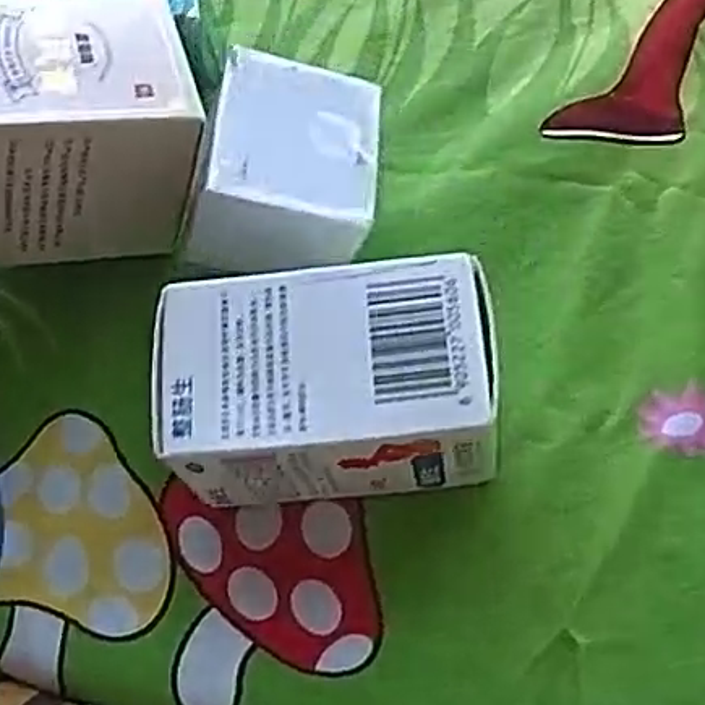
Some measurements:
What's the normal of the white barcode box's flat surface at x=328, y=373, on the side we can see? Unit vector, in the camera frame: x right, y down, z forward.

[-0.14, -0.39, -0.91]

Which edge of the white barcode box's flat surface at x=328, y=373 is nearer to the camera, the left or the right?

right

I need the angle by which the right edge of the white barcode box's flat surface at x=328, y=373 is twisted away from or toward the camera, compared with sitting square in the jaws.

toward by 5 deg

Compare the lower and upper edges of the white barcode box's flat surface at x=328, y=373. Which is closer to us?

lower

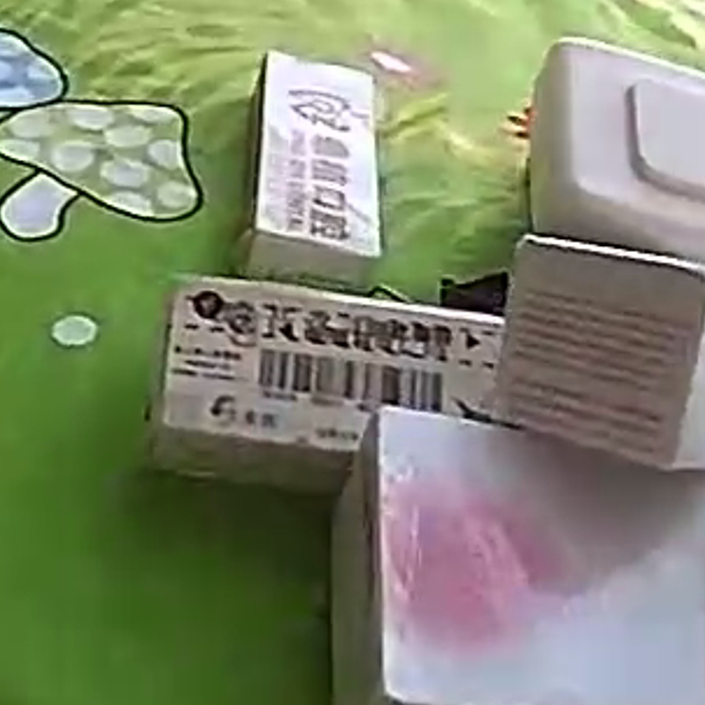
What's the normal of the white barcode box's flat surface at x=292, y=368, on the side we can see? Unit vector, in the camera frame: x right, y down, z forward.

[0.21, -0.37, -0.90]

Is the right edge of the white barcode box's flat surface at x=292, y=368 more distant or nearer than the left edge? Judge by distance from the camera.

more distant

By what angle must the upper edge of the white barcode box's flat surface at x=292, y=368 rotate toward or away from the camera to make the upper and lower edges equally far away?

turn it toward the camera by 22 deg

